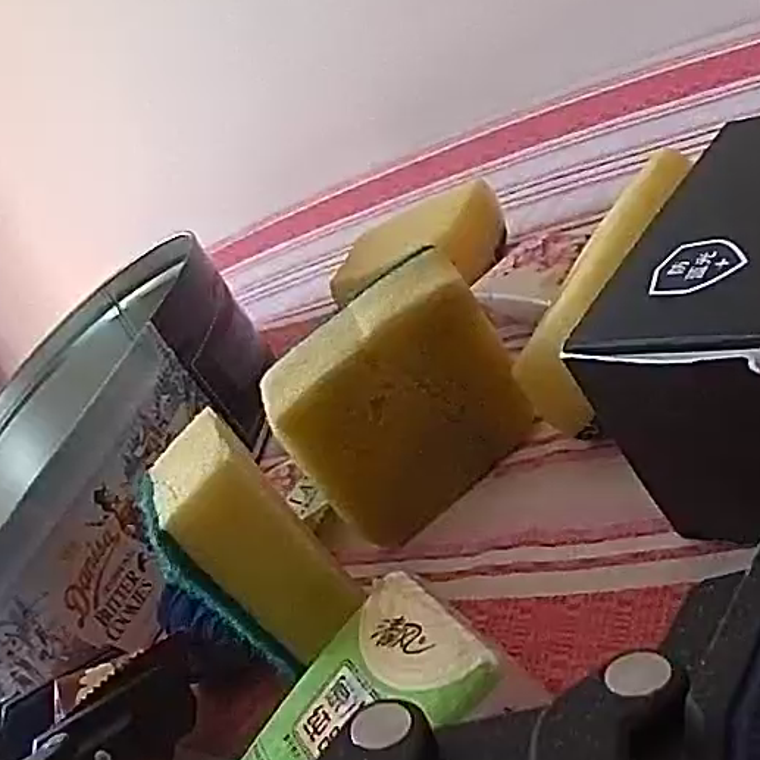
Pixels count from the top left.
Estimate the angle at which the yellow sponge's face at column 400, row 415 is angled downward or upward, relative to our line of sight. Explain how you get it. Normal (right, down, forward): (0.19, 0.39, -0.90)
Result: 25° downward
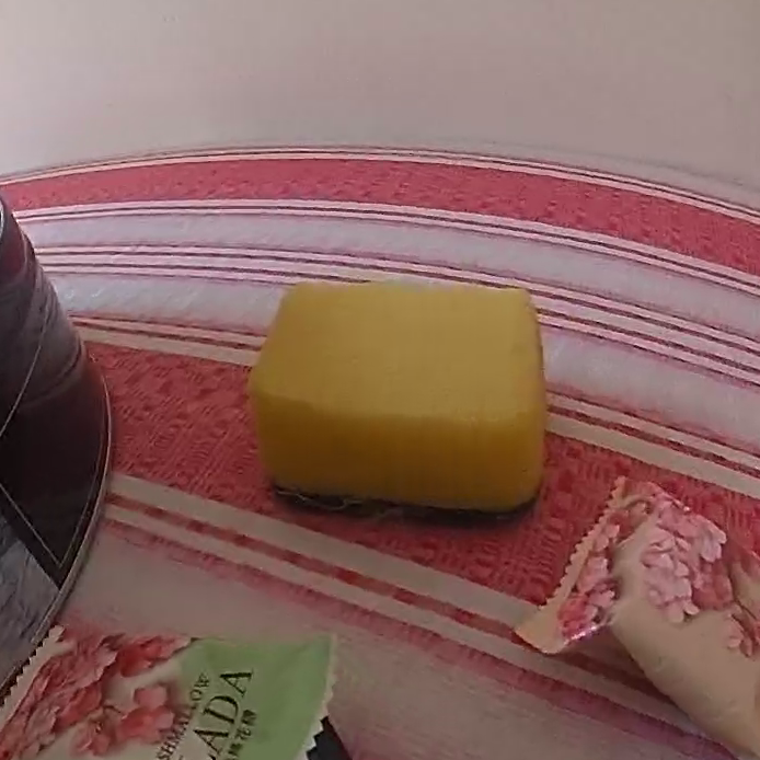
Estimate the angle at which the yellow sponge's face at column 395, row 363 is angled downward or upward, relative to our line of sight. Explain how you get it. Normal (right, down, forward): (-0.08, -0.73, -0.68)
Result: 48° upward
